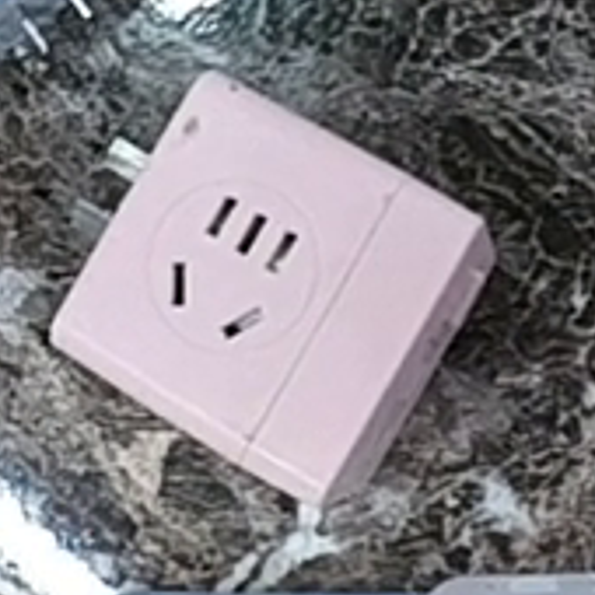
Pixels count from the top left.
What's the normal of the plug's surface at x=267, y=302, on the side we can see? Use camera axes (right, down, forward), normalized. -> x=-0.20, y=-0.10, z=-0.98
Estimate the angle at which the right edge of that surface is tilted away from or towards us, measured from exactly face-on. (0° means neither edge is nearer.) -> 13 degrees towards.
